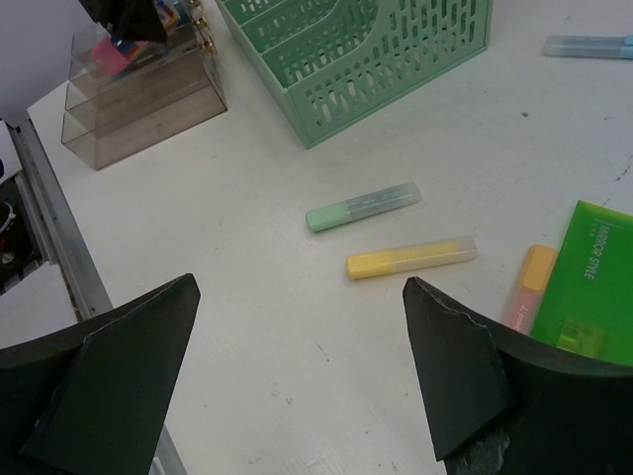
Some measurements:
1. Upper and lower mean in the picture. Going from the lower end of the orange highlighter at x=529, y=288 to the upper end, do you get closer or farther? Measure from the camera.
Farther
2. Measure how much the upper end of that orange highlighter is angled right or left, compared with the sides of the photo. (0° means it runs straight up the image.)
Right by 21 degrees
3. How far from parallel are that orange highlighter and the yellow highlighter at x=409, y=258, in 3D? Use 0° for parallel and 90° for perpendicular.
55 degrees
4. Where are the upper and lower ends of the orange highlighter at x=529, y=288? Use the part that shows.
x=545, y=246 and x=513, y=329
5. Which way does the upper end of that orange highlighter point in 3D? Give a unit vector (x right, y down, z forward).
[0.46, -0.86, 0.23]
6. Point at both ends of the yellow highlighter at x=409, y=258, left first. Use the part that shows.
x=347, y=268 and x=476, y=247
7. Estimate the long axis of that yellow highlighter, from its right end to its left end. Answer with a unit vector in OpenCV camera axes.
[-0.98, 0.17, 0.13]
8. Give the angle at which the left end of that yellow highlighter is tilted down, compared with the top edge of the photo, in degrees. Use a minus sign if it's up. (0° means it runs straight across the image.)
9
